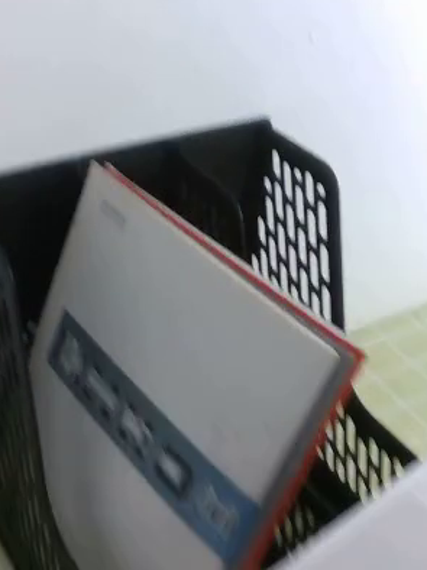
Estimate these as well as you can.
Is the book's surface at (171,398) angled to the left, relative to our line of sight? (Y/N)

Y

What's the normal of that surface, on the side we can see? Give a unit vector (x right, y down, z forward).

(-0.71, 0.06, -0.70)

